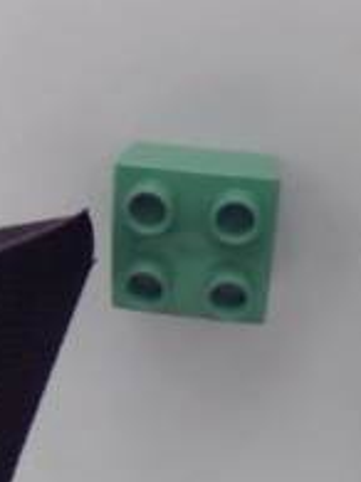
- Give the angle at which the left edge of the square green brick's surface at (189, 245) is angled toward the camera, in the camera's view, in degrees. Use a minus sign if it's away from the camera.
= -6
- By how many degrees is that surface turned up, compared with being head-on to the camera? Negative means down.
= -23
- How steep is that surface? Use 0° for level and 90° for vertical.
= 2°.
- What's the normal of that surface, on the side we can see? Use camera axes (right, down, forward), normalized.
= x=-0.10, y=0.38, z=-0.92
